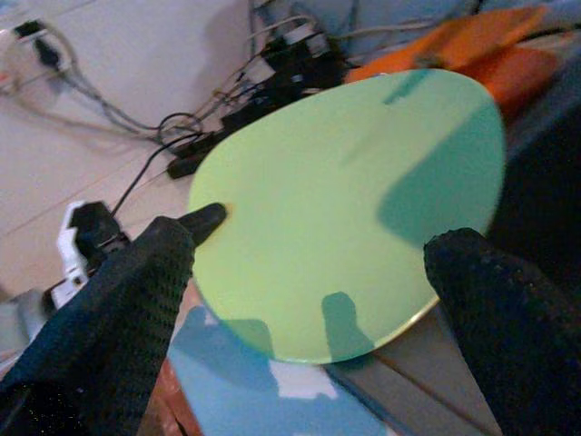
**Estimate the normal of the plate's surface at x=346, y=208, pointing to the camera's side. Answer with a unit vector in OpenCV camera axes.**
[-0.50, -0.55, -0.67]

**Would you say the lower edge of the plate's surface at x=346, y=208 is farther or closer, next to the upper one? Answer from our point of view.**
Closer.

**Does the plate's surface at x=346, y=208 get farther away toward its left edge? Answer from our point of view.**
Yes.

